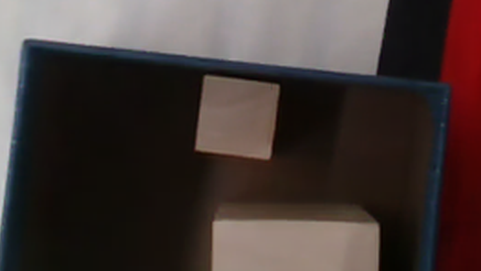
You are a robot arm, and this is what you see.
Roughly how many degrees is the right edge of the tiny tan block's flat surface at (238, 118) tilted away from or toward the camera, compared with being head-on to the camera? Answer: Toward the camera by 5°
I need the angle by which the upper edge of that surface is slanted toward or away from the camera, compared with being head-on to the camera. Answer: Toward the camera by 3°
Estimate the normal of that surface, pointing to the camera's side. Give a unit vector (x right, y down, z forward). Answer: [-0.08, 0.08, -0.99]
